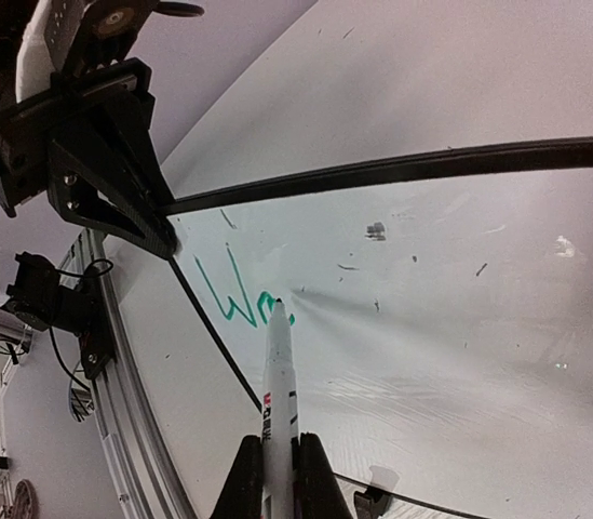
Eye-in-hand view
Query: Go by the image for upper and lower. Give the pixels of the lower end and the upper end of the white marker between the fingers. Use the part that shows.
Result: (278, 518) and (279, 300)
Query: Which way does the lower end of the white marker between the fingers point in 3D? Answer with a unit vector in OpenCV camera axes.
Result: [0.03, 0.54, -0.84]
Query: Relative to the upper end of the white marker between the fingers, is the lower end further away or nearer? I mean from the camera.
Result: nearer
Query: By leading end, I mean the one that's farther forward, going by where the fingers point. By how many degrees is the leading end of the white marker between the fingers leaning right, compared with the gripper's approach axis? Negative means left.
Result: 0
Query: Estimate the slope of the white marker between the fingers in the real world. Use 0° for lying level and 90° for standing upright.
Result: 24 degrees
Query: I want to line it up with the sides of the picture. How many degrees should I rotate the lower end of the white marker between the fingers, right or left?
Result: 0 degrees
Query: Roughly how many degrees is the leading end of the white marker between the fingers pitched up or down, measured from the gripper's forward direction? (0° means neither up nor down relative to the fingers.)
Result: 7 degrees up
